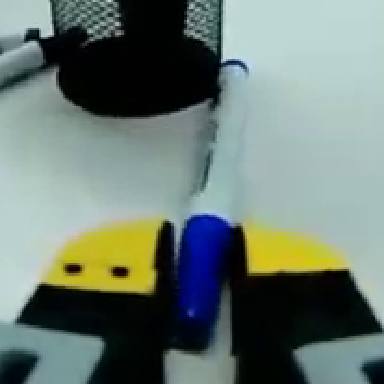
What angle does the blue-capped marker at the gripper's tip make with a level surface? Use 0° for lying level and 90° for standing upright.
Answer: 1 degree
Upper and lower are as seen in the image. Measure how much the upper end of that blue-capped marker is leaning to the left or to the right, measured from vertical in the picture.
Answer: To the right by 10 degrees
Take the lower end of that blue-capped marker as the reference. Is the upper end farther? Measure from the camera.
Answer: Yes
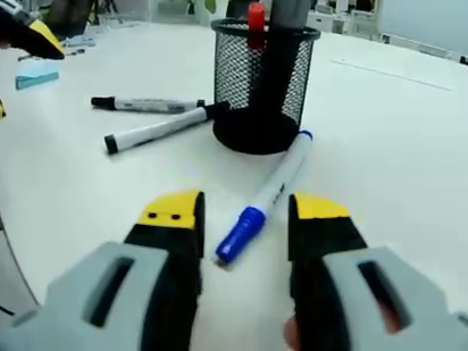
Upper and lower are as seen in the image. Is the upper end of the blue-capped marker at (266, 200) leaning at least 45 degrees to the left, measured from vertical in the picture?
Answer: No
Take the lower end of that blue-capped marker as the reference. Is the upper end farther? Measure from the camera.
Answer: Yes
